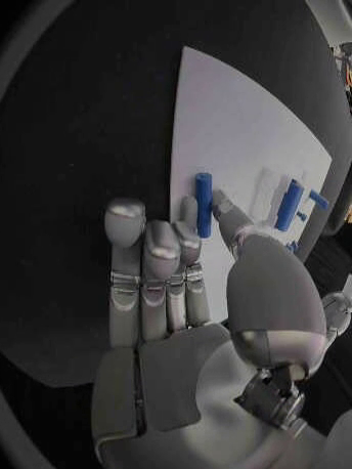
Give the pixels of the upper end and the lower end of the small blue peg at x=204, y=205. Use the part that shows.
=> x=203, y=172 and x=206, y=238
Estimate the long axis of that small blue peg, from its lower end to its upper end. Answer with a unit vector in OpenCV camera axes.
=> (-0.18, -0.77, -0.61)
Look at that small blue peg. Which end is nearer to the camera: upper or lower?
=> The upper end.
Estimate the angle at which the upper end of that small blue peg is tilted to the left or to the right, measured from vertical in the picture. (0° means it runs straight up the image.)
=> To the left by 3 degrees.
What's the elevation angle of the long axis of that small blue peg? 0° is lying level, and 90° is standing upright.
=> 0 degrees.
